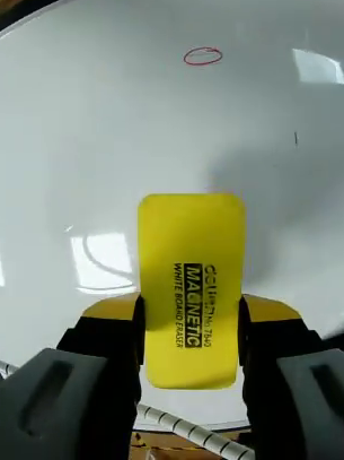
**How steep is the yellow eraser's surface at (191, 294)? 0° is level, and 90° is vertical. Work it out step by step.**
Normal (right, down, forward): x=-0.11, y=0.05, z=-0.99
Up: x=-0.13, y=0.15, z=-0.98
Result: 6°.

